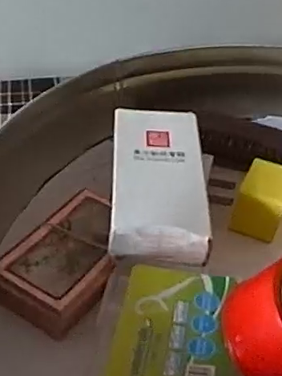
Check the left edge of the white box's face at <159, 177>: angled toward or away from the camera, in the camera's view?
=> Toward the camera.
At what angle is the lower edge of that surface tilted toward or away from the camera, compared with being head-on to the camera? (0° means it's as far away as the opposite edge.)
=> Toward the camera by 41 degrees.
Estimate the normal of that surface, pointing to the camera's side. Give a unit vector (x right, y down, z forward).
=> (0.12, -0.63, -0.76)
